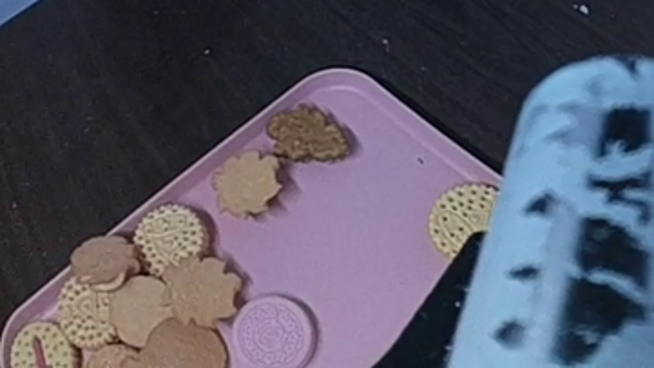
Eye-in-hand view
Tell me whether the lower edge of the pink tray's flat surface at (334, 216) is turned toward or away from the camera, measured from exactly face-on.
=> Toward.
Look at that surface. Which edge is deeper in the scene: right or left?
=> Left.
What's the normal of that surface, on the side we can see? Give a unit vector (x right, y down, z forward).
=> [-0.25, -0.47, -0.84]
